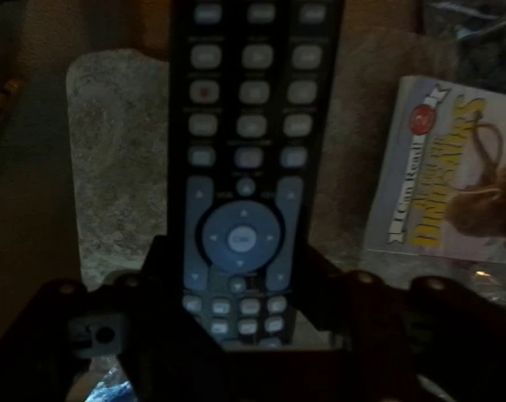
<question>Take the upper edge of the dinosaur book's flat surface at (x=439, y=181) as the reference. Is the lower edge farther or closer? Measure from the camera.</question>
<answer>farther</answer>
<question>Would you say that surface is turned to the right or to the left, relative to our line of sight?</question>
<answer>to the right</answer>
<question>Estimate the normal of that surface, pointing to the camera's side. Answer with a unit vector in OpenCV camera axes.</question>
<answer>x=0.41, y=0.23, z=-0.88</answer>
